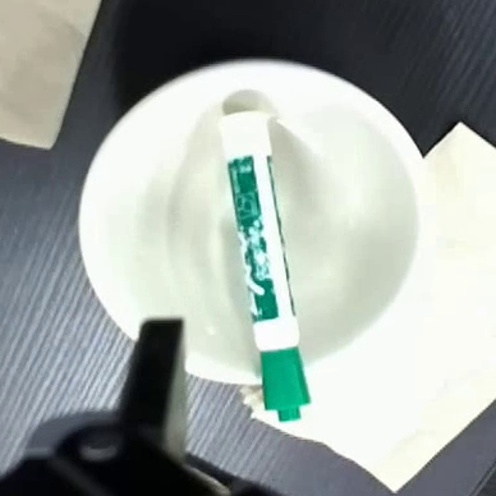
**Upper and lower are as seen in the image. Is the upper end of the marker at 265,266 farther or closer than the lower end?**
Closer.

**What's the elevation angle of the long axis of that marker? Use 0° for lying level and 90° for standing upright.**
15 degrees.

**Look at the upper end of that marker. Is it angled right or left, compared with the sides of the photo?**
Left.

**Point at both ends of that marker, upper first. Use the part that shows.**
241,113 and 289,421

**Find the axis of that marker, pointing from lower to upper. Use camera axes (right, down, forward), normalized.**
x=-0.15, y=-0.96, z=-0.21

